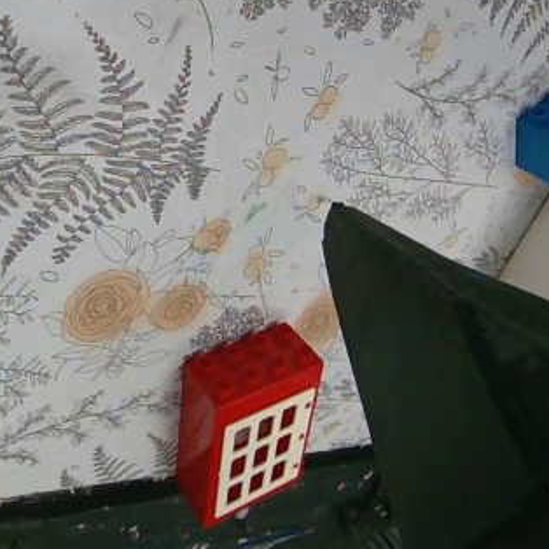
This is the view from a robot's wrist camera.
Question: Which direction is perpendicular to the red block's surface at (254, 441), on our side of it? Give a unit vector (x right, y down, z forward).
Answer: [0.58, 0.57, -0.59]

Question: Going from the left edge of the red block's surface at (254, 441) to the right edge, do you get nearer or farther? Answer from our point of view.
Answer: farther

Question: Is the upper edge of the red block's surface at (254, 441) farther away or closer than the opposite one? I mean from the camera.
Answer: closer

